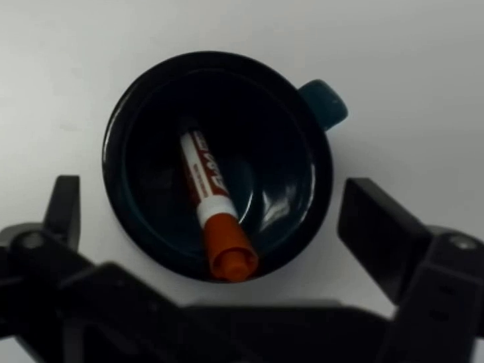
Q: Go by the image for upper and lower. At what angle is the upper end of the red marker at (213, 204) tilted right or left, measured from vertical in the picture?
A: 18° left
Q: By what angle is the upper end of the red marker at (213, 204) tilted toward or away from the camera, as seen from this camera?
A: 52° away
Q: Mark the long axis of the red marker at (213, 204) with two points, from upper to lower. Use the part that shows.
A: (189, 131) and (239, 282)
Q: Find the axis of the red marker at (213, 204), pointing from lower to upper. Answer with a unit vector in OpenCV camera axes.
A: x=-0.24, y=-0.58, z=0.78
